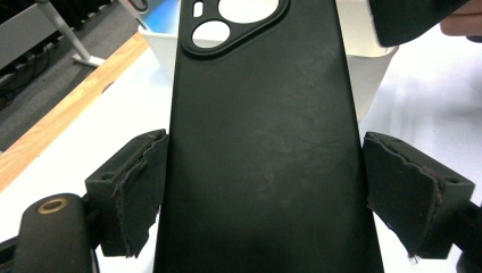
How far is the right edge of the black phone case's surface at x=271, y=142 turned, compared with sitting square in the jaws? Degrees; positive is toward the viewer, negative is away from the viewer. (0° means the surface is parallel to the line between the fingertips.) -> 3
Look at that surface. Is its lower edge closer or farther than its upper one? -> closer
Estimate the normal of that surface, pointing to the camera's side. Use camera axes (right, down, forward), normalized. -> (-0.05, -0.34, -0.94)
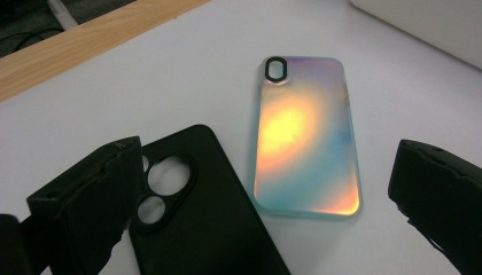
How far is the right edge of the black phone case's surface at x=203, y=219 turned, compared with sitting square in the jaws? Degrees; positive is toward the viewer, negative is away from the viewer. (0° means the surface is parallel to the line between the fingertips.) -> 0
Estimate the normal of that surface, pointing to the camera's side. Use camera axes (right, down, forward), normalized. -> (0.00, -0.51, -0.86)
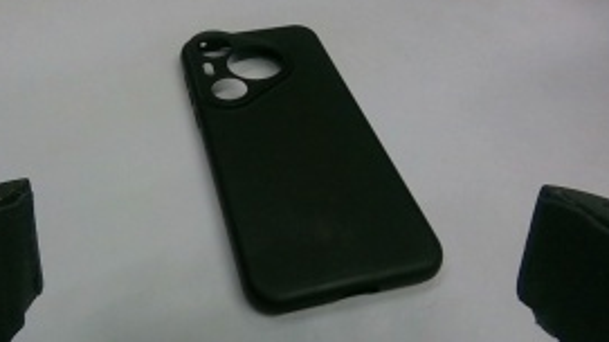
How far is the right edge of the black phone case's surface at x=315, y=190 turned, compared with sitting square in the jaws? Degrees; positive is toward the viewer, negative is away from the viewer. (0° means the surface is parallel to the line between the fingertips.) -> 0
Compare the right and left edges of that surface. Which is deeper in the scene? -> right
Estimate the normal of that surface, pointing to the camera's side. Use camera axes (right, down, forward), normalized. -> (0.11, -0.65, -0.75)
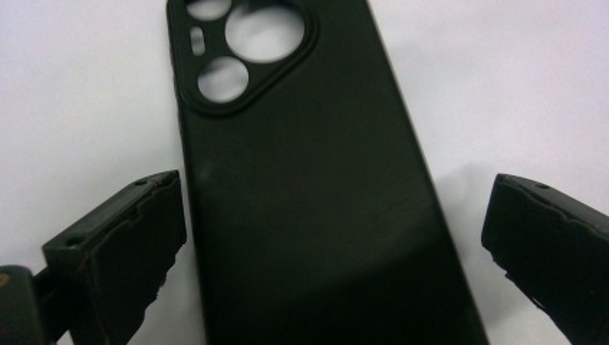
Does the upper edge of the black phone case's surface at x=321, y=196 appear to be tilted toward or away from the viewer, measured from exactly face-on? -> away
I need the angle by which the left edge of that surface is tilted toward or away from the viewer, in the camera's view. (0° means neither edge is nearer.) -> 3 degrees toward
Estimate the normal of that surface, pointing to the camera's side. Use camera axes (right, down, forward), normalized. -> (-0.01, -0.25, -0.97)
